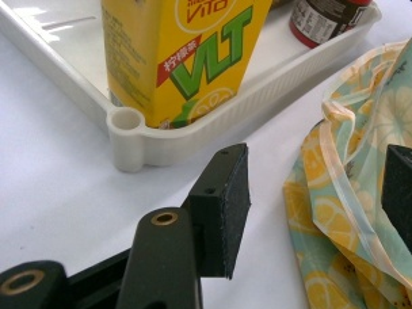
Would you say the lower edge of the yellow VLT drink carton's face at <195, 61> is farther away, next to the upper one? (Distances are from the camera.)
Yes

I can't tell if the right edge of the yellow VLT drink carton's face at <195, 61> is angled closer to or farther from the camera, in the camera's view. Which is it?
Farther

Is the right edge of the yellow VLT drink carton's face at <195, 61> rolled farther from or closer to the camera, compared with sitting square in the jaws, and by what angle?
Farther by 44 degrees

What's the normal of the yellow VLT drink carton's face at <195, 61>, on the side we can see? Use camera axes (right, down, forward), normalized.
(0.63, 0.69, -0.37)

